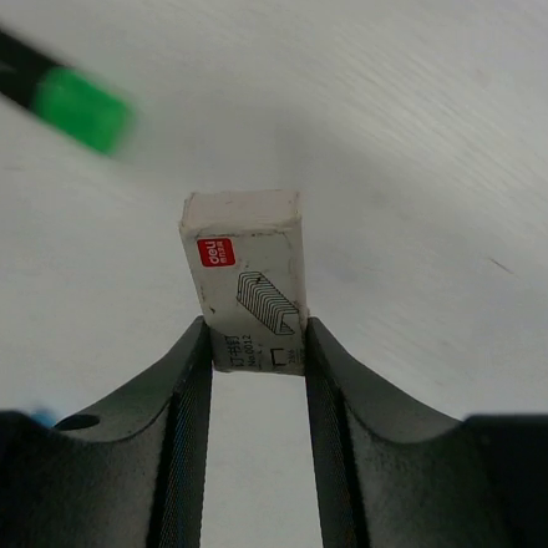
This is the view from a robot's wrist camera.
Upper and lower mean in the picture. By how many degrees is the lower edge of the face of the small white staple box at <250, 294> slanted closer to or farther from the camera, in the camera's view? 40° farther.
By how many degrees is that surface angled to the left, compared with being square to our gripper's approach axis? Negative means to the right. 4
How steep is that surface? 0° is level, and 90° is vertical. 17°.
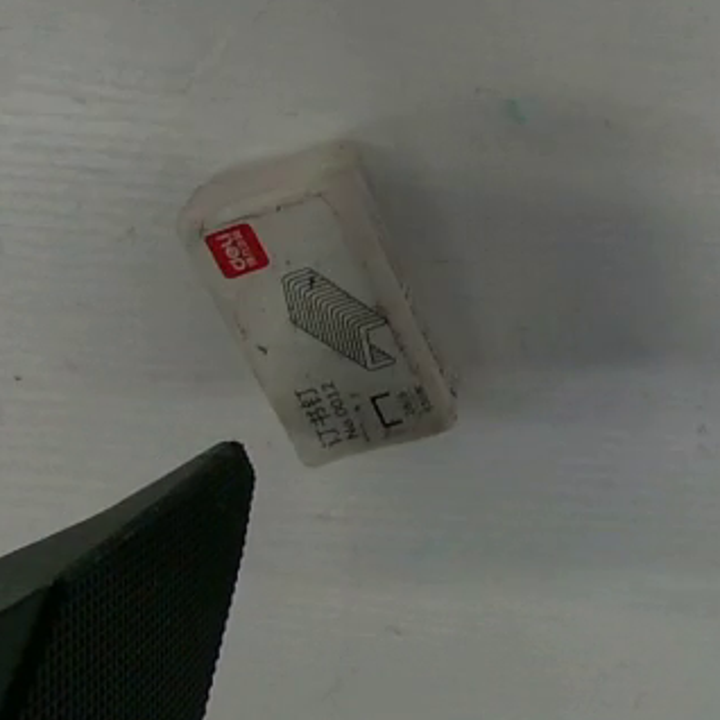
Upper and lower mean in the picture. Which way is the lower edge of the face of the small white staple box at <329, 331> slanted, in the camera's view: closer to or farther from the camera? Farther.
